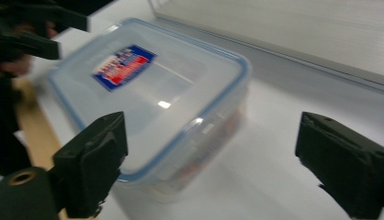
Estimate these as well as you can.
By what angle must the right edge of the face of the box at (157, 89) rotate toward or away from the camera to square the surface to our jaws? Turn it 12 degrees away from the camera
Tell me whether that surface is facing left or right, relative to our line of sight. Left
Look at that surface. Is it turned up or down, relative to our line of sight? Up
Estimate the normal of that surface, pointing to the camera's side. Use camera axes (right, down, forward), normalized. x=-0.22, y=-0.58, z=-0.79
